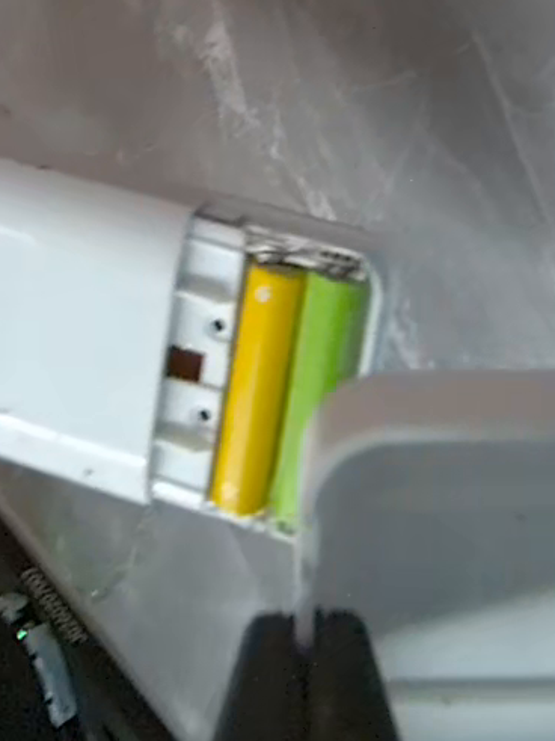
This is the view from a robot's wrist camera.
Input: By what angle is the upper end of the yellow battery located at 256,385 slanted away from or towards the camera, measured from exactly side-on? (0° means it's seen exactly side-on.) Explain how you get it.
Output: Ends: upper 277,264; lower 235,514
Axis, lower to upper (right, down, forward): x=0.17, y=-0.91, z=-0.38
Result: 23 degrees towards the camera
